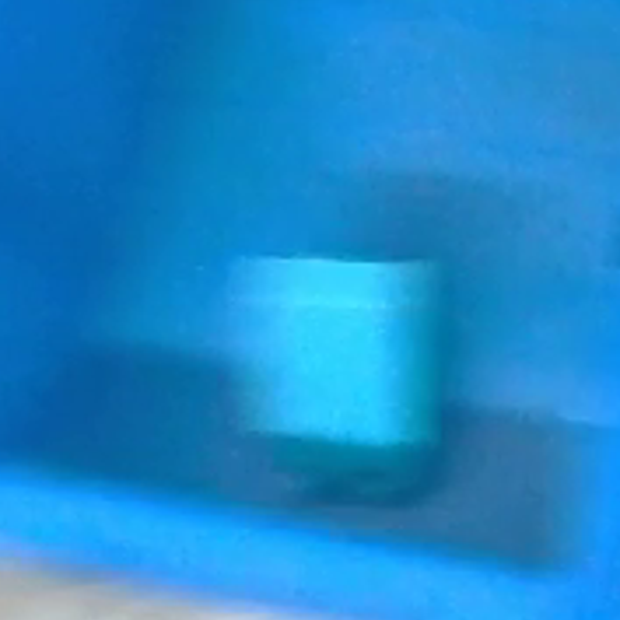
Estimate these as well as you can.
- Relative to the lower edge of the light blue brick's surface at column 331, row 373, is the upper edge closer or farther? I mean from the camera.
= closer
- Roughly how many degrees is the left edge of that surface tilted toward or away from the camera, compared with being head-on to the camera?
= away by 16°
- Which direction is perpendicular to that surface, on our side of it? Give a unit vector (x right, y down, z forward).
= x=-0.25, y=0.49, z=-0.84
